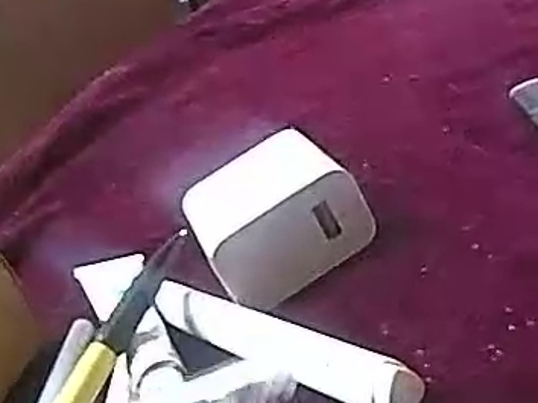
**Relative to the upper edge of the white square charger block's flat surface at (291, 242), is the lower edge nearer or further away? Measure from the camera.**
further away

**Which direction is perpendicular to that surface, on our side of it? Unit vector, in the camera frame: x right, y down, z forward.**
[0.21, 0.23, -0.95]

